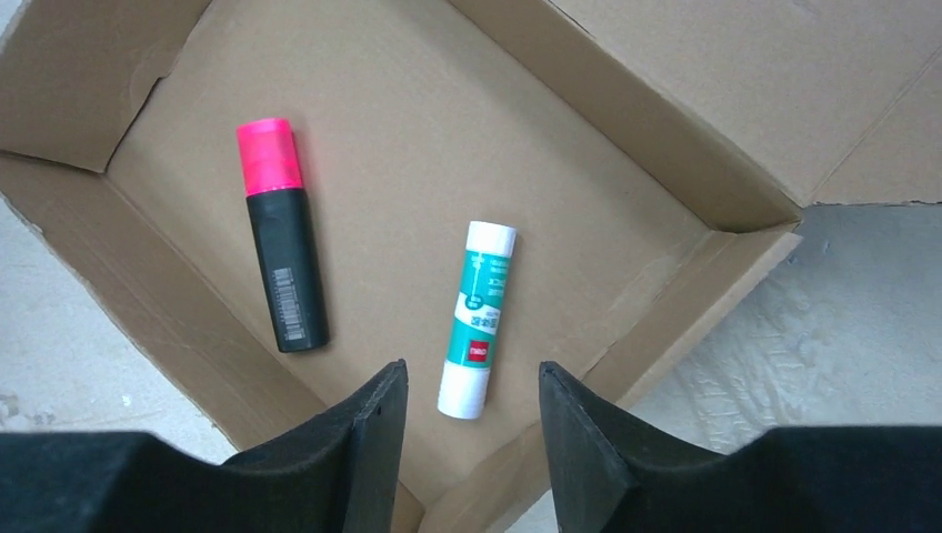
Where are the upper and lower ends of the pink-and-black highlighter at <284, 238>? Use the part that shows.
<260, 119> and <307, 350>

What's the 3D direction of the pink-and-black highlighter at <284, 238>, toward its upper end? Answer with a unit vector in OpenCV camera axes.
[-0.18, -0.98, -0.04]

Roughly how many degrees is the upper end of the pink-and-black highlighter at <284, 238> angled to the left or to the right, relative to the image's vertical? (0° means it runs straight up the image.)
left by 12°

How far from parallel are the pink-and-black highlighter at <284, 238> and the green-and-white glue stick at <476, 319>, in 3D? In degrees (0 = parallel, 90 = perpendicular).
21°

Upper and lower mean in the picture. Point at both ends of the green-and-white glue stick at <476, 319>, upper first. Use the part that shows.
<494, 224> and <457, 417>

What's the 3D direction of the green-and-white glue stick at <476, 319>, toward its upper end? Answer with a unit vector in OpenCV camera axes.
[0.19, -0.98, -0.04]

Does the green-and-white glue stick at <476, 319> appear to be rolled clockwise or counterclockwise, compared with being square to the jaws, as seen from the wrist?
CW

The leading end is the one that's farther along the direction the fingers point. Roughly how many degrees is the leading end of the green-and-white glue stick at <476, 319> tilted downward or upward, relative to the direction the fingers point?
up by 46°

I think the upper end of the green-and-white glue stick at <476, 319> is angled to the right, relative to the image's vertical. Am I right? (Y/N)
Y

